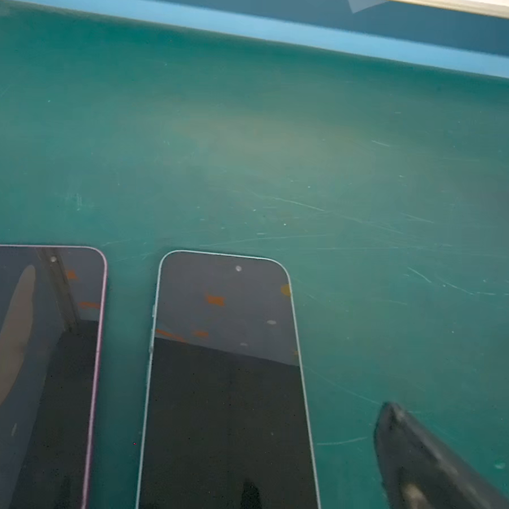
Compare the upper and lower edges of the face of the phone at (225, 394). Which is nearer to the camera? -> Lower
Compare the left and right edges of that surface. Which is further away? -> Right
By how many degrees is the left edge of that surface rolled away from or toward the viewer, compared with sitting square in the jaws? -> Toward by 6 degrees
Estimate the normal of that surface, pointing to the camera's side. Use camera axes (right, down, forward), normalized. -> (0.26, -0.54, -0.80)
